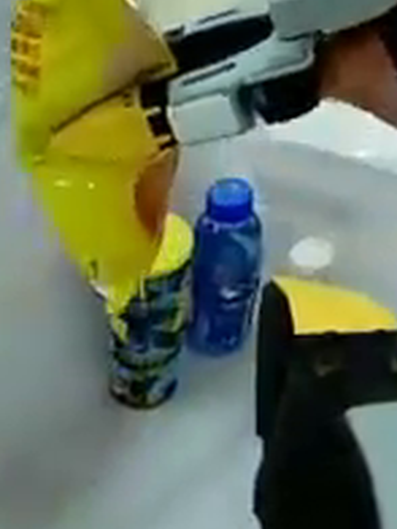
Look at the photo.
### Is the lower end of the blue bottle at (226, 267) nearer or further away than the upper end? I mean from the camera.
Further away.

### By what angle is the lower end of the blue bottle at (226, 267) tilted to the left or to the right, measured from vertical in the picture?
To the left by 5°.

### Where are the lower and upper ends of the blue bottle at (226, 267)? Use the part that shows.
(215, 355) and (232, 179)

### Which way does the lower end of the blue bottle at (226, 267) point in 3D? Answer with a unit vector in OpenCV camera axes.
[-0.02, 0.77, 0.64]

